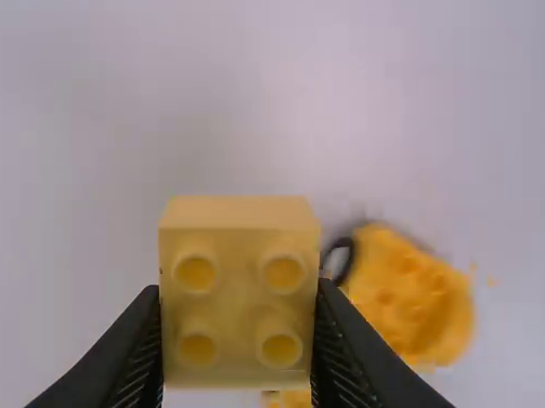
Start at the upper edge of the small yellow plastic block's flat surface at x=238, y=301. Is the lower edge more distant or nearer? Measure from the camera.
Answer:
More distant
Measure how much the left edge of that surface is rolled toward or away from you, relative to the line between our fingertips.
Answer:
Away by 1°
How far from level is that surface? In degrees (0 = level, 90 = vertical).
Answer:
5°
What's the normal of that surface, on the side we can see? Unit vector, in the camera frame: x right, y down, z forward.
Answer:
x=0.06, y=0.16, z=-0.99
